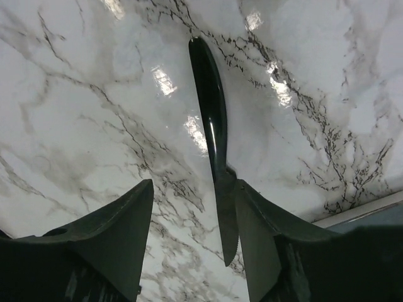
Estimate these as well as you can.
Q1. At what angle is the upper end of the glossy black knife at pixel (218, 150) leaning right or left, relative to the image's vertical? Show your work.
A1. Ends: upper (202, 36); lower (233, 265)
Result: 8 deg left

